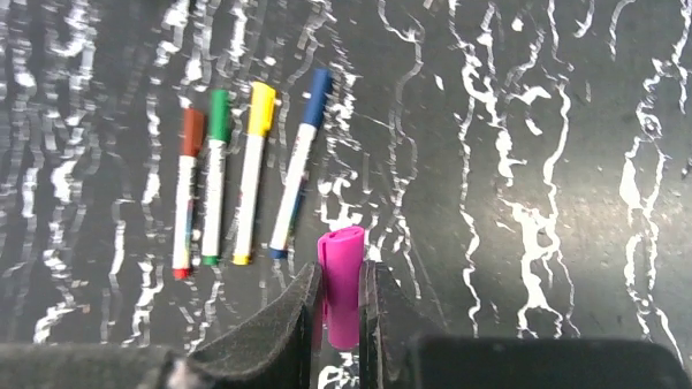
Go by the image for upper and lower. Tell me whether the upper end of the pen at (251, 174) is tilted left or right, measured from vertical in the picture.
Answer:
Right.
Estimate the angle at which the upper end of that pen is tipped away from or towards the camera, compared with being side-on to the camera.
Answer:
5 deg away.
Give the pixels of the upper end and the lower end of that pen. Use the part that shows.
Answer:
(265, 83) and (238, 264)
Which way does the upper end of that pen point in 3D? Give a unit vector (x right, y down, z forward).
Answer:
[0.14, -0.99, 0.08]
